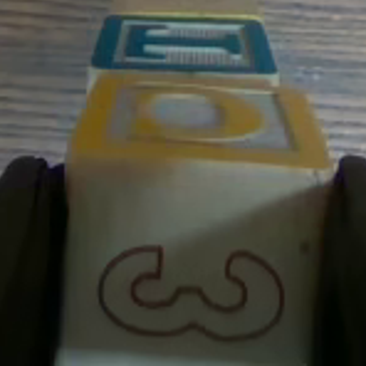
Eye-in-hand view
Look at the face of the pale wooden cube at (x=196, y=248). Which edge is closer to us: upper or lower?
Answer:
Upper.
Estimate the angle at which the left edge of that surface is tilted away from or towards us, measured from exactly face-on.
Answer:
1 degree towards.
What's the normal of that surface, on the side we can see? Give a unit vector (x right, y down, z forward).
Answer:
x=0.00, y=0.28, z=-0.96
